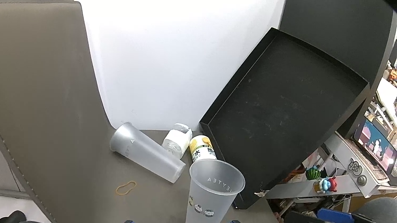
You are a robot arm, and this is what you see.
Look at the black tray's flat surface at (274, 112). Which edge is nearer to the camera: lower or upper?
lower

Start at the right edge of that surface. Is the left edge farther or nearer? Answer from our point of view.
farther

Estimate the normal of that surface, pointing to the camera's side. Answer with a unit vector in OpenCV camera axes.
x=-0.85, y=-0.31, z=-0.43

